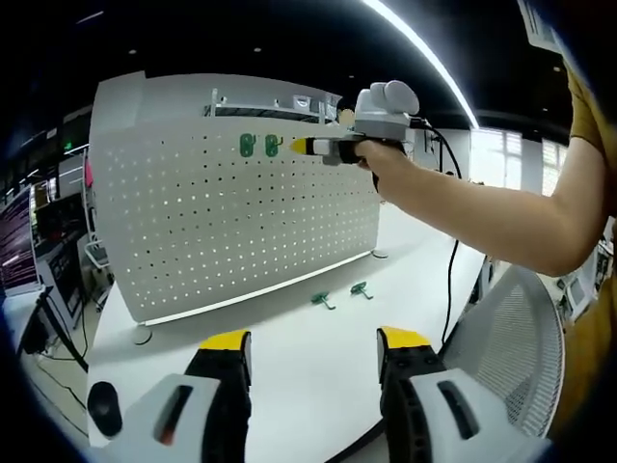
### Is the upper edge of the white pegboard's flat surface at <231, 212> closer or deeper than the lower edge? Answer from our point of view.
Closer.

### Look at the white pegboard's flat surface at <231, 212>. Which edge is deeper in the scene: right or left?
Right.

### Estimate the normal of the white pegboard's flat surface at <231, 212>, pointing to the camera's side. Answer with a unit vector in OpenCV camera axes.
(0.58, 0.25, -0.77)

